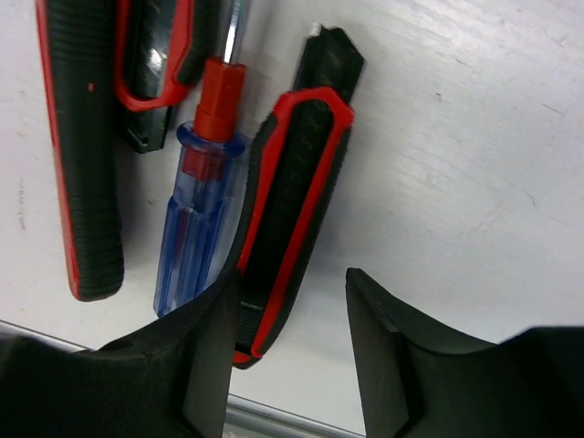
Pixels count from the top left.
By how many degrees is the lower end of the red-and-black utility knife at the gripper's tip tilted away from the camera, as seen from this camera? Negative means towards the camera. 27
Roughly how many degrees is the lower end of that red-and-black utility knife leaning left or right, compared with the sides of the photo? left by 14°
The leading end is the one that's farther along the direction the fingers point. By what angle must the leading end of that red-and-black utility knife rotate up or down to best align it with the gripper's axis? turn it down by 67°
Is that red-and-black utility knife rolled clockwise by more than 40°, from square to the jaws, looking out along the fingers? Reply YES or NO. NO
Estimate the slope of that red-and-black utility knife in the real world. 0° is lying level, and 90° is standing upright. 5°
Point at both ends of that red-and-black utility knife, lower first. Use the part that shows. (246,369) and (333,27)
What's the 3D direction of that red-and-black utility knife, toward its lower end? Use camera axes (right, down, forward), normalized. [-0.23, 0.88, 0.41]
